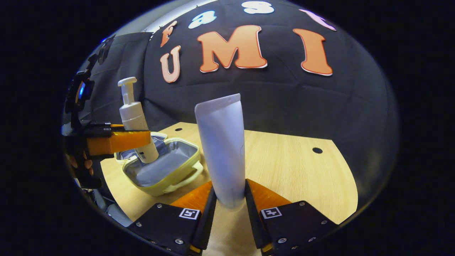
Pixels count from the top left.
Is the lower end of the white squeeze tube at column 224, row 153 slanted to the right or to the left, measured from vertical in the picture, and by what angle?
9 degrees to the right
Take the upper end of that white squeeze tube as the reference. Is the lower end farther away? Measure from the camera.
yes
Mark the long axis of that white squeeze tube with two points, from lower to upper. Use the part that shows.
column 234, row 210 and column 216, row 95
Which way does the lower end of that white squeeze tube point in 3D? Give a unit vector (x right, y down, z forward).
[0.10, 0.96, 0.26]
